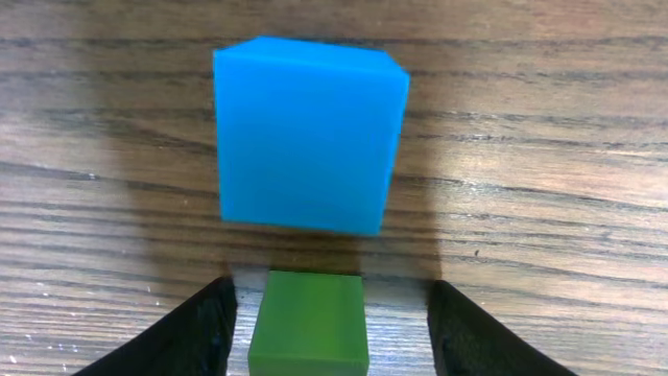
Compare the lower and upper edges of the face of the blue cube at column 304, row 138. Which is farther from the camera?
the lower edge
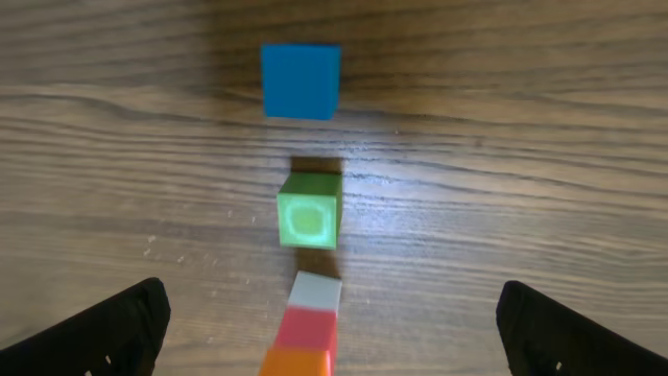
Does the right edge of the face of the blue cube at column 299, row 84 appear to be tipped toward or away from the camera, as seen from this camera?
toward the camera
